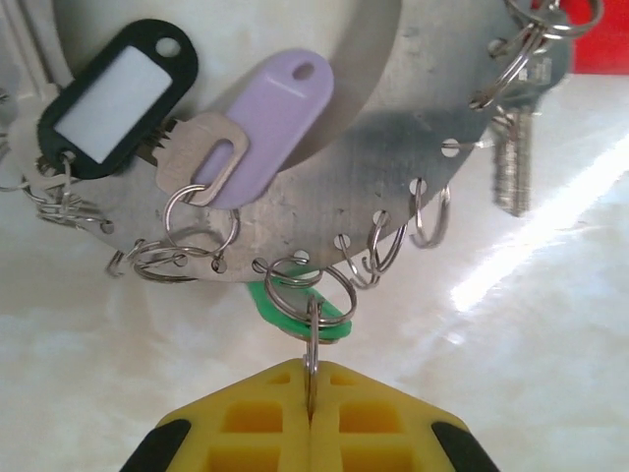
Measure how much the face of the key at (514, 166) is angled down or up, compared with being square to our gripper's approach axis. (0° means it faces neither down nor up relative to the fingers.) up by 6°
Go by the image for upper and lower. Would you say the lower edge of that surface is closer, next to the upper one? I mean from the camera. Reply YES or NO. NO
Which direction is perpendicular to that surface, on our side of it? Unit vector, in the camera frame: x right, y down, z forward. (-0.07, 0.33, -0.94)
